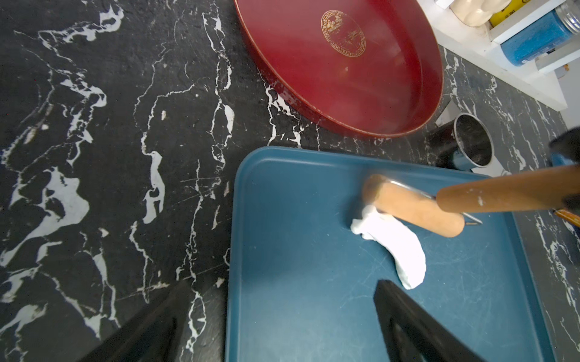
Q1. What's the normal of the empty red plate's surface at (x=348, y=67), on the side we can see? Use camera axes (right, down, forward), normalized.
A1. (0.36, -0.24, -0.90)

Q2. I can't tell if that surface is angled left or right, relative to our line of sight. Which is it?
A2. Right

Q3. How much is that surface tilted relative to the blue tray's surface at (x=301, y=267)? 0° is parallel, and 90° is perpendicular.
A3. 1°

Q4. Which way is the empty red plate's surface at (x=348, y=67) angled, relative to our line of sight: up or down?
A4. Up

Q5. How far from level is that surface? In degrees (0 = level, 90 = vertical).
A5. 1°

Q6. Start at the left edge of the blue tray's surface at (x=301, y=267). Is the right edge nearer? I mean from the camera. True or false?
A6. False

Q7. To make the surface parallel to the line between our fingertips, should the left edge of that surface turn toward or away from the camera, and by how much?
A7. Turn it 19° away from the camera

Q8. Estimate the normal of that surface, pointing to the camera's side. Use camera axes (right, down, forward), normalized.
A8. (0.35, -0.25, -0.90)

